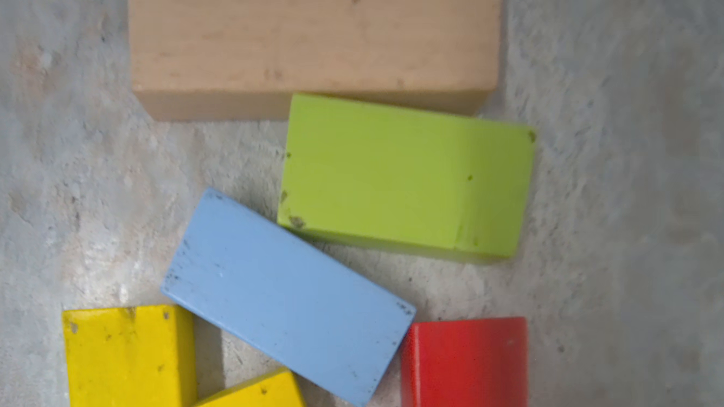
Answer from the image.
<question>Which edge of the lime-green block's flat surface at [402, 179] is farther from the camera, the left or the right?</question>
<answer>Right.</answer>
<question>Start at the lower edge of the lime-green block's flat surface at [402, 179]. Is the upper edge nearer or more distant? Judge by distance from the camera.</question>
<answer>More distant.</answer>
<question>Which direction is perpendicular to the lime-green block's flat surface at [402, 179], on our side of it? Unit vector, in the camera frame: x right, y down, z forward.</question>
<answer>(0.16, -0.25, -0.95)</answer>
